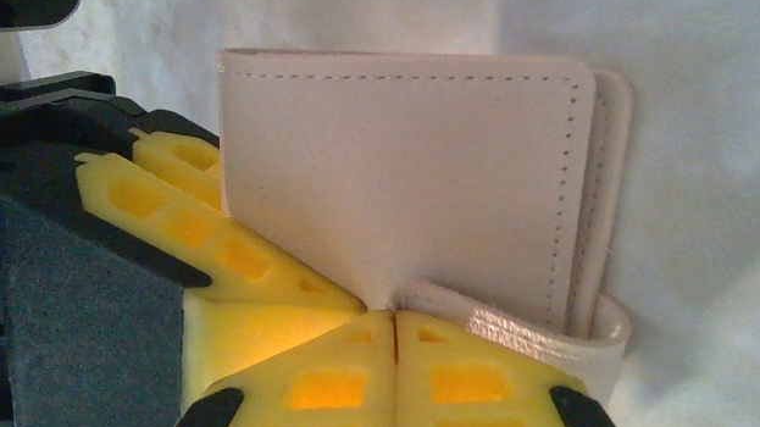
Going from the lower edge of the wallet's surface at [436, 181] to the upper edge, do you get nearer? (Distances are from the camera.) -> Yes
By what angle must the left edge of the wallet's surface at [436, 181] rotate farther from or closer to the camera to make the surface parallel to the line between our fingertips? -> Turn it closer to the camera by 12°
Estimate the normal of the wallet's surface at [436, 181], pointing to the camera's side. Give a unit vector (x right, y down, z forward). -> [-0.22, 0.44, -0.87]
